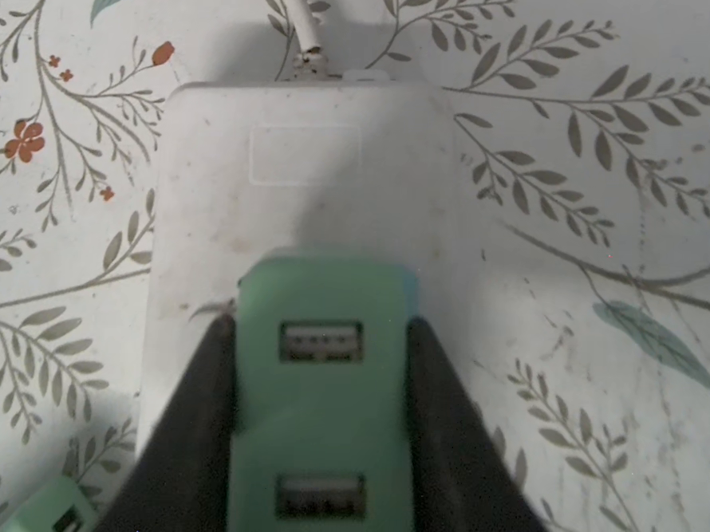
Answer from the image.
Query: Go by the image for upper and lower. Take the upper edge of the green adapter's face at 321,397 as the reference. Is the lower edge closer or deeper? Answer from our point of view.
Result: deeper
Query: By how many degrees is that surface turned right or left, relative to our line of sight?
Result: 3° left
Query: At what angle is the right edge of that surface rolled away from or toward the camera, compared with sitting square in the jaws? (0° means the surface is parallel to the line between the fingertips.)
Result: 3° toward
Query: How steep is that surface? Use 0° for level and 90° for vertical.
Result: 0°
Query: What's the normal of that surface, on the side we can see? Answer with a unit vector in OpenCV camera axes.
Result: (0.01, 0.09, -1.00)
